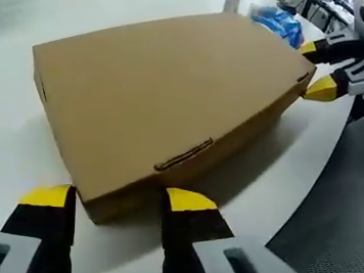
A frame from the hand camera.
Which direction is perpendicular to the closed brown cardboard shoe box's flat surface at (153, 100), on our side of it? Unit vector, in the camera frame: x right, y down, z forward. [0.24, -0.56, -0.79]
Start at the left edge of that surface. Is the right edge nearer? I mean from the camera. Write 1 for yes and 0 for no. 0
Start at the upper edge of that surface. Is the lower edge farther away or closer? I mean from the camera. closer
